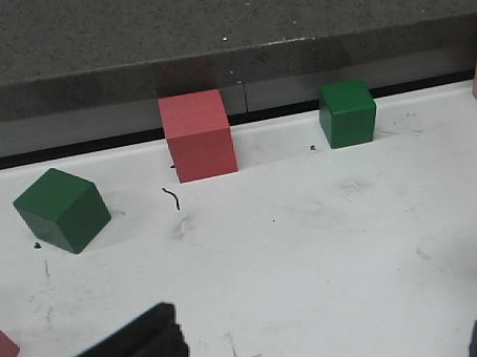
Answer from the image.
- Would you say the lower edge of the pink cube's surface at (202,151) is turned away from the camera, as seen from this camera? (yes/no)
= Yes
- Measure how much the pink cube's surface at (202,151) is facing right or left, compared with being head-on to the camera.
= Right by 12°
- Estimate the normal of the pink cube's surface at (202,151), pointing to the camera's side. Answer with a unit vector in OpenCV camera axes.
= x=0.20, y=0.70, z=-0.69
